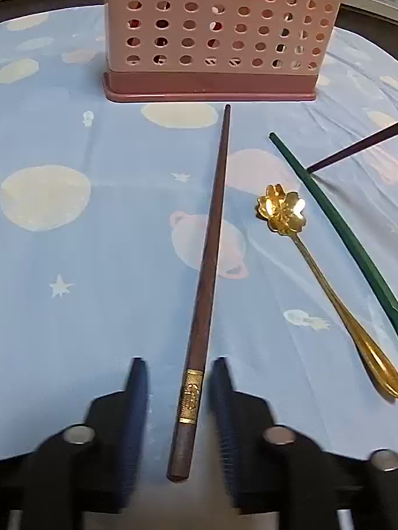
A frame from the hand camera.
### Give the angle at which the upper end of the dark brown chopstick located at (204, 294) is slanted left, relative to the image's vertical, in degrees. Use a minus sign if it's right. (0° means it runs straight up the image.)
-8

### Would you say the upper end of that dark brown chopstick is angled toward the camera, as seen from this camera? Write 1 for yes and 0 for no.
0

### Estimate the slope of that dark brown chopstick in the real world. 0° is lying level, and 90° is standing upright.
0 deg

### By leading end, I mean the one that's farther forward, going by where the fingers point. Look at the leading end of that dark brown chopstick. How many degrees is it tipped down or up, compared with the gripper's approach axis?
39 deg up

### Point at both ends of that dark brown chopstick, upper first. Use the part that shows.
(228, 104) and (175, 482)

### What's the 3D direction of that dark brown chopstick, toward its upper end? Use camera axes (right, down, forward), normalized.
x=0.12, y=-0.78, z=0.61

